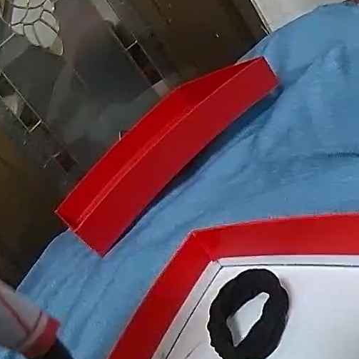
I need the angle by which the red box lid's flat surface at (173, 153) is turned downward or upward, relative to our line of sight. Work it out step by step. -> Normal (right, down, forward): x=0.33, y=0.05, z=-0.94
Result: 0 deg
